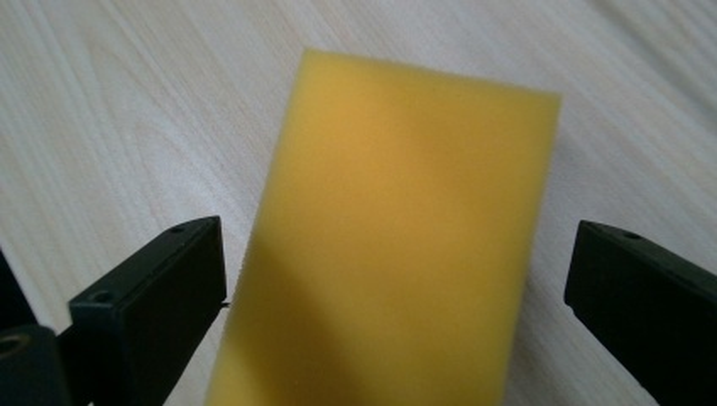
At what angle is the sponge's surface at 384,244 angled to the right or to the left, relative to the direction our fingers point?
To the left by 8°.

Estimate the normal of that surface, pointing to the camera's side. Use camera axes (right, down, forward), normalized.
x=-0.11, y=-0.11, z=-0.99

